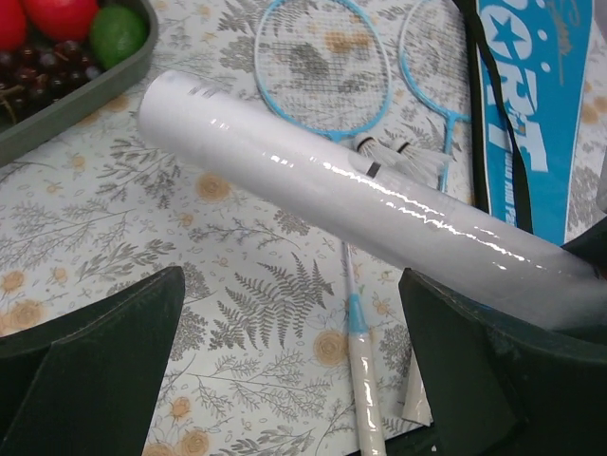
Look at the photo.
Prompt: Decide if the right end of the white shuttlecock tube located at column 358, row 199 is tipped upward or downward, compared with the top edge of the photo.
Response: Down

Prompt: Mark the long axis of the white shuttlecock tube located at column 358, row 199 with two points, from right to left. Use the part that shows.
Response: column 605, row 320 and column 144, row 95

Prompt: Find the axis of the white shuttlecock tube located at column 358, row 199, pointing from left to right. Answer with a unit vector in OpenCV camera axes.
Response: x=0.89, y=0.45, z=-0.07

